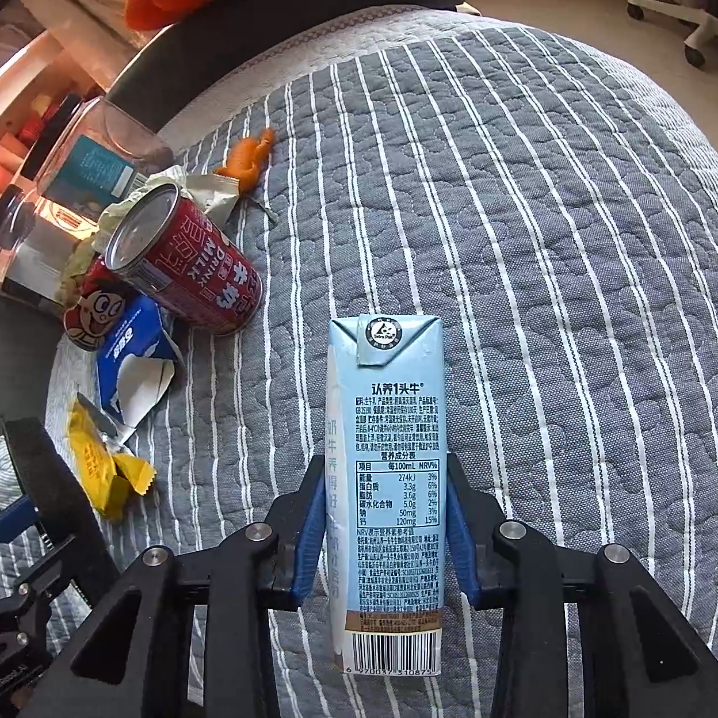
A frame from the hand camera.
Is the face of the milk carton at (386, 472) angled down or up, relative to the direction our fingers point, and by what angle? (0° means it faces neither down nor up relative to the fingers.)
26 degrees up.
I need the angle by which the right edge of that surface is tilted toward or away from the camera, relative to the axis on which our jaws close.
1 degree toward the camera.
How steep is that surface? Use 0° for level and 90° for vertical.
17 degrees.
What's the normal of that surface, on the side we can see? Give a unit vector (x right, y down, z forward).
[-0.09, -0.24, -0.97]
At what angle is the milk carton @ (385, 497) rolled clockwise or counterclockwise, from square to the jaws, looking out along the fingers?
1 degree counterclockwise.
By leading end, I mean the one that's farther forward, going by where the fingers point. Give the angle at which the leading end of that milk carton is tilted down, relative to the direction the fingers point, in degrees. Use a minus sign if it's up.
-63
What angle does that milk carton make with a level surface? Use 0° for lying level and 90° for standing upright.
0 degrees.
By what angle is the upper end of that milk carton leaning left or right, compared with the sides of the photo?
0 degrees.
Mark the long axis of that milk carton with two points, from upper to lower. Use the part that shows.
(384, 314) and (386, 677)
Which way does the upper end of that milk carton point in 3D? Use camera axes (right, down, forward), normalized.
[0.01, -0.97, 0.25]
